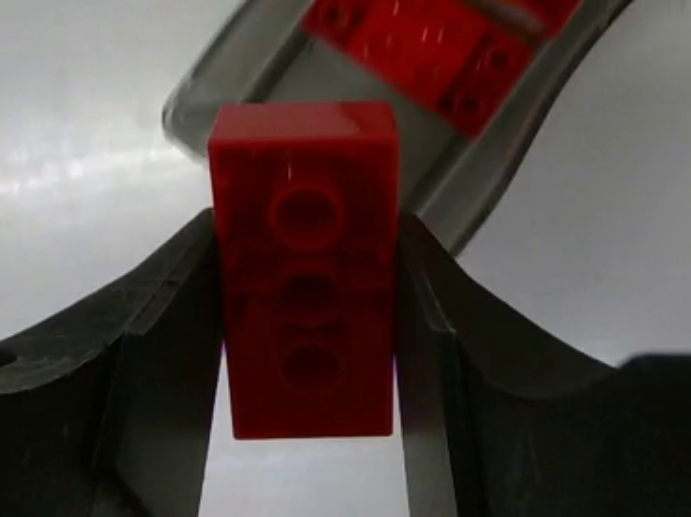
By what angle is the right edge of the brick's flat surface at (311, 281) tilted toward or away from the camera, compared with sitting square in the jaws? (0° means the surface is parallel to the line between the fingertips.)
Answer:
Away by 1 deg
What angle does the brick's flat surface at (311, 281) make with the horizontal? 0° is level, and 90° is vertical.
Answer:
16 deg
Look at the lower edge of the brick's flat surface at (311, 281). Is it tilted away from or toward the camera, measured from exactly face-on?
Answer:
Away
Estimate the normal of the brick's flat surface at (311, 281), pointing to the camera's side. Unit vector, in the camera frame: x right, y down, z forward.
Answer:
x=0.01, y=0.47, z=-0.88
